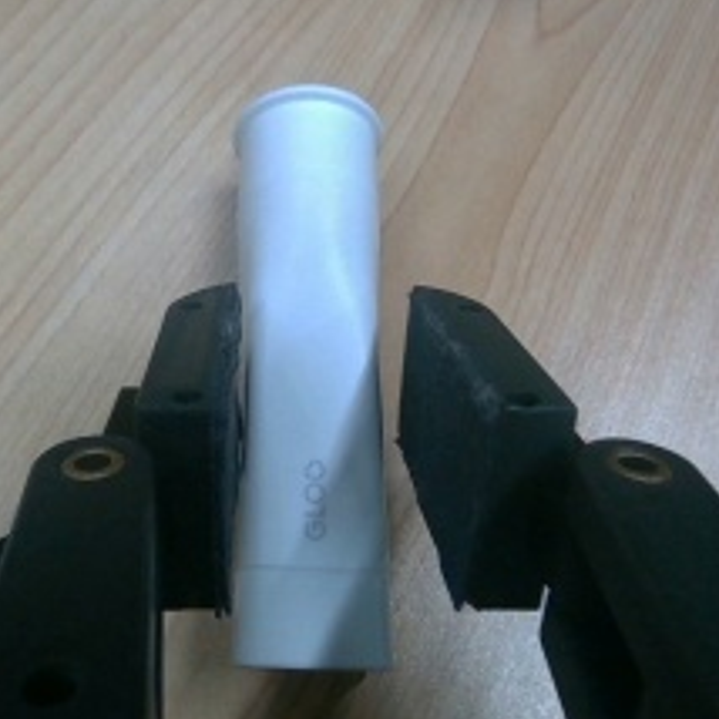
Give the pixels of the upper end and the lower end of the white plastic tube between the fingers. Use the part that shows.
(304, 88) and (319, 667)
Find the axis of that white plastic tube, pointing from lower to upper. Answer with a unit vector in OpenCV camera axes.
[-0.05, -0.95, 0.32]
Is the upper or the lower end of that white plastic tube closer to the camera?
the lower end
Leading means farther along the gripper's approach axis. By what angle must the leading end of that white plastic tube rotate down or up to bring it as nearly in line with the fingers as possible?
turn it down by 50 degrees
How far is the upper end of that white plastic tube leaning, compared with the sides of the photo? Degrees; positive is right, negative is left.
-1
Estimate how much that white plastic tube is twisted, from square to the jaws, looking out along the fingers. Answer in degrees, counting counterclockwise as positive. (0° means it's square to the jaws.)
0
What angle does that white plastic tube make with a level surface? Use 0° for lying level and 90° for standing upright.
6 degrees
